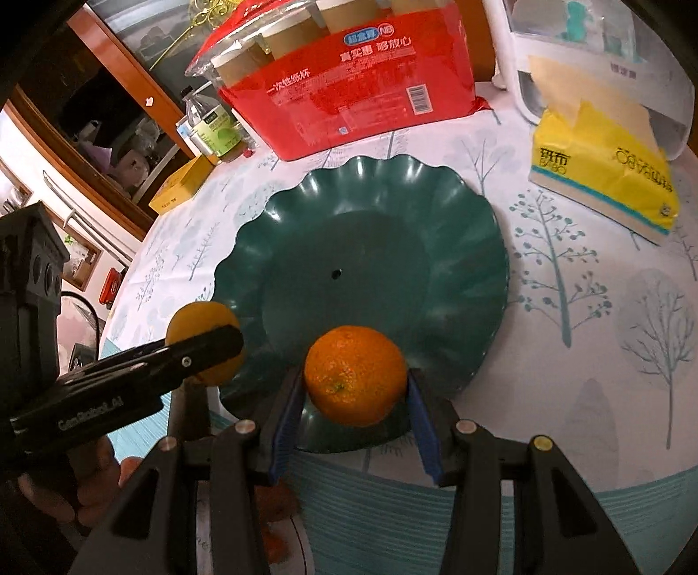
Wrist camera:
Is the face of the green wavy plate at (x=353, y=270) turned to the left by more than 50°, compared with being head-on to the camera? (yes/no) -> no
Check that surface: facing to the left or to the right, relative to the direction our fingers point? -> left
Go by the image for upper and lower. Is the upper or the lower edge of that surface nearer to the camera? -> lower
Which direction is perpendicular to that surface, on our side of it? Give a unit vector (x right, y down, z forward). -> x=-0.40, y=-0.44, z=-0.80
